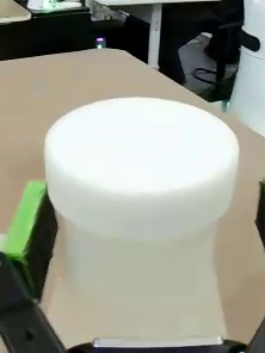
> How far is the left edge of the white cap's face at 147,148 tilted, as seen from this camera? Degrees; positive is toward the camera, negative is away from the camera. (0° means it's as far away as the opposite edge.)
6
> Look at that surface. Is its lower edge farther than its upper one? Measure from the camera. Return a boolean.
false
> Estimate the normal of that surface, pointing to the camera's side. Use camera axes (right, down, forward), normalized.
x=0.04, y=-0.82, z=-0.58
